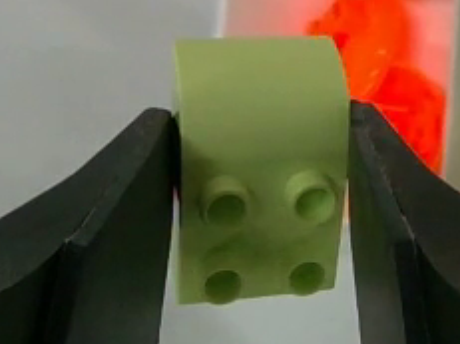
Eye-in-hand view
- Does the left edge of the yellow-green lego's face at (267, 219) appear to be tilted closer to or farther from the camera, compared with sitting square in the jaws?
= closer to the camera
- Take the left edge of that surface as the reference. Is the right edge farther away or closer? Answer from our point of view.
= farther away
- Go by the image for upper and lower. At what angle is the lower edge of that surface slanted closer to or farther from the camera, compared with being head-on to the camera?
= 35° farther from the camera
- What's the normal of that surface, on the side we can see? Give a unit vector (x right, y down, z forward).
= (0.11, 0.52, -0.85)
